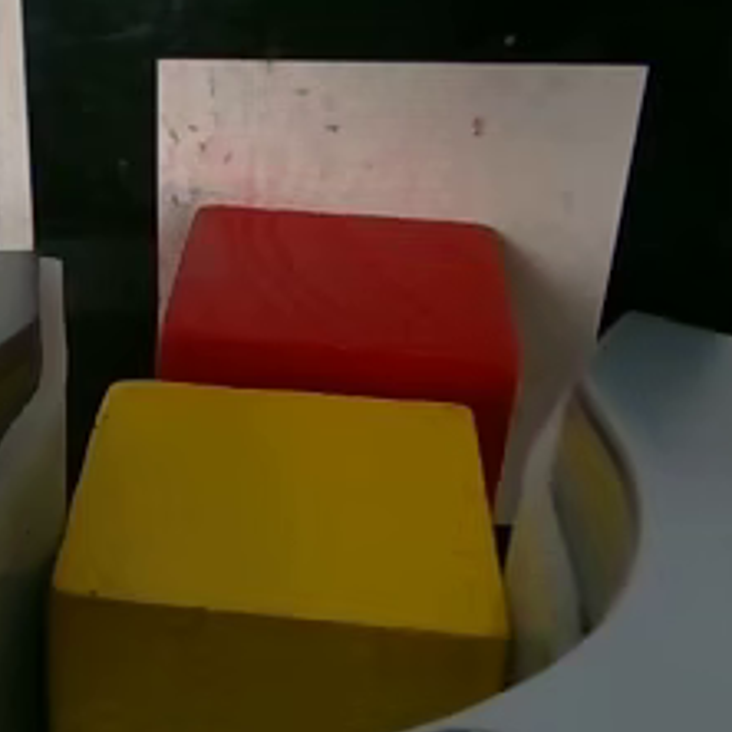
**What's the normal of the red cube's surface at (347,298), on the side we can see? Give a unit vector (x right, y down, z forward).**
[0.11, -0.88, -0.46]

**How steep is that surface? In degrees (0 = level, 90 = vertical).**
90°

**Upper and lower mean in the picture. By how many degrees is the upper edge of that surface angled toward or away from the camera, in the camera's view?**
65° away from the camera

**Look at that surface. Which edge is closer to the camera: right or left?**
the left edge

